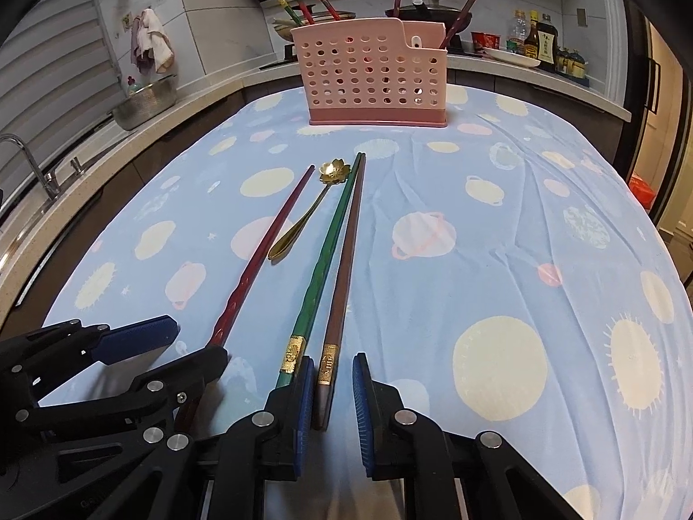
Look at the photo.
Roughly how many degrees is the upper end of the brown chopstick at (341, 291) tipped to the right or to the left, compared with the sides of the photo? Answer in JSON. {"direction": "right", "degrees": 10}
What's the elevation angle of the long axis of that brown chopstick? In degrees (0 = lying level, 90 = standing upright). 1°
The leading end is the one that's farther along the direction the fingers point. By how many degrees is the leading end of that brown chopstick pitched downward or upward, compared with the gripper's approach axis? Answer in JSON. {"direction": "up", "degrees": 39}
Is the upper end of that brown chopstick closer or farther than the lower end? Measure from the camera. farther
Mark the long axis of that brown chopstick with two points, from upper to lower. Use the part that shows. (364, 153) and (317, 429)
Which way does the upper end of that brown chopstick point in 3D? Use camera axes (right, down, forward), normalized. [0.12, -0.72, 0.68]
